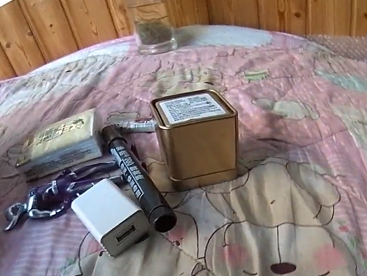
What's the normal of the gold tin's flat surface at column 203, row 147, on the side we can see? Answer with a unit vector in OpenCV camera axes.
(0.19, 0.43, -0.88)
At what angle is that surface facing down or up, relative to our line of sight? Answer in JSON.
{"direction": "down", "degrees": 29}
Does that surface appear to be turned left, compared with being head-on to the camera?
Nope
